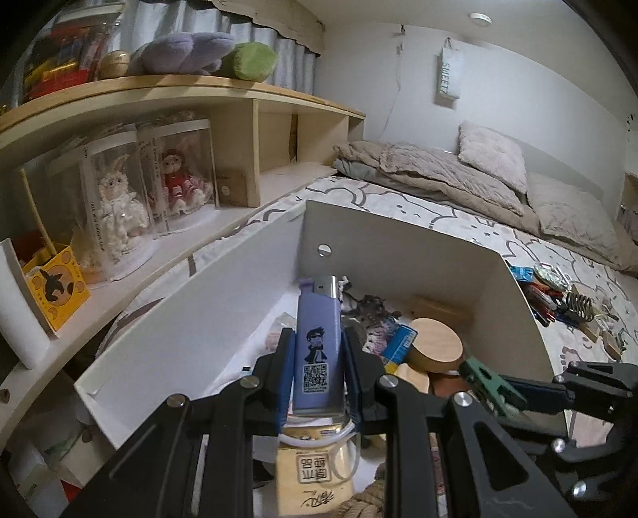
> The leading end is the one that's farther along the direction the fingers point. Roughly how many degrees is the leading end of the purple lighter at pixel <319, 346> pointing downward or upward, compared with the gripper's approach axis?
28° up
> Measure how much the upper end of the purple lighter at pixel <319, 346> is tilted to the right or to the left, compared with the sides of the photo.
1° left
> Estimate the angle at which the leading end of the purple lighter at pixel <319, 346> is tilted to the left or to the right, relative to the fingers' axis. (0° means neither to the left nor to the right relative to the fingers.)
0°
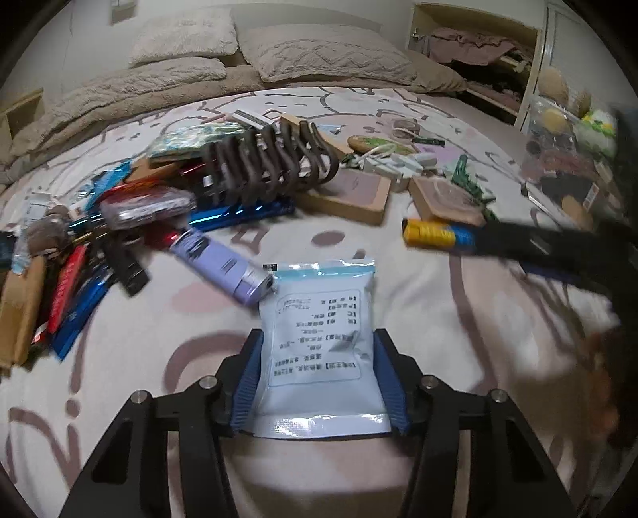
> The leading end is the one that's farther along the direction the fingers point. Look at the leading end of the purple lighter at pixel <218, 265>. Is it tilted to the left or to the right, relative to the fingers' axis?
left
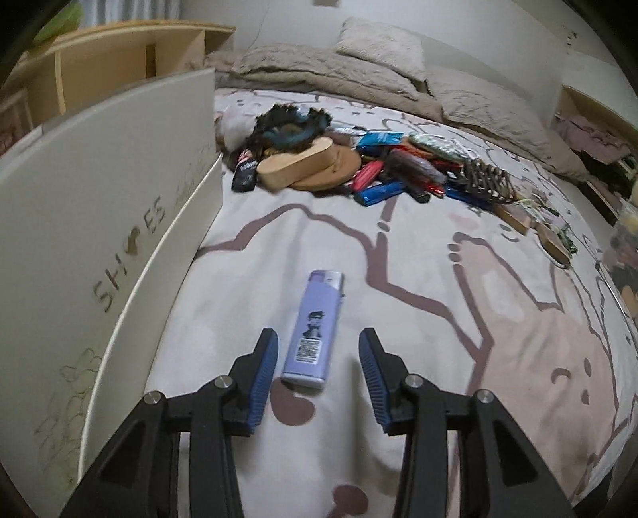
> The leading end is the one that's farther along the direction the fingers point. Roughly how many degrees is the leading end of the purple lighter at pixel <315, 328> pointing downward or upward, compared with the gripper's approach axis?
32° up
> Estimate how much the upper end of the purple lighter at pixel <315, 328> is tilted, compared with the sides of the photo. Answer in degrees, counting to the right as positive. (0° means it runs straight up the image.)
12
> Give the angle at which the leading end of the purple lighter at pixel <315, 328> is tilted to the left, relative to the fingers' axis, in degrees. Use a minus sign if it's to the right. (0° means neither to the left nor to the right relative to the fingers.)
-12
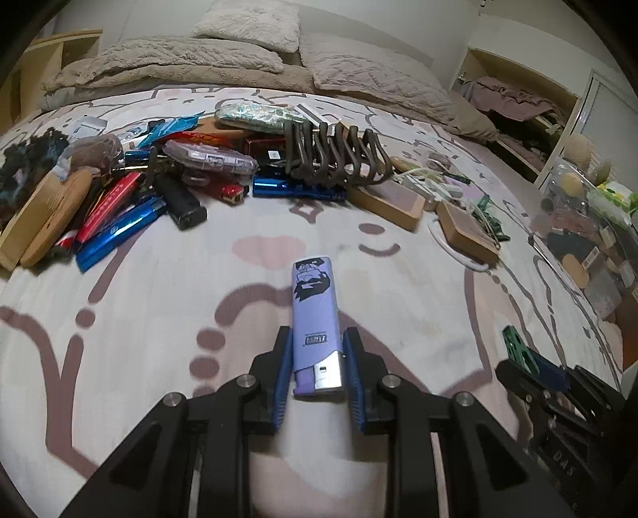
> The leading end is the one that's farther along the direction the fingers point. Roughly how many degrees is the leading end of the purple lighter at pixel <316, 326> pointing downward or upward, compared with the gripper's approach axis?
34° up
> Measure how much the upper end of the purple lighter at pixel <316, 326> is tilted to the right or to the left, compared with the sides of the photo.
5° left
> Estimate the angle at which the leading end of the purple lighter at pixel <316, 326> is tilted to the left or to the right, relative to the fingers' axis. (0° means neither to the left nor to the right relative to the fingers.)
5° left
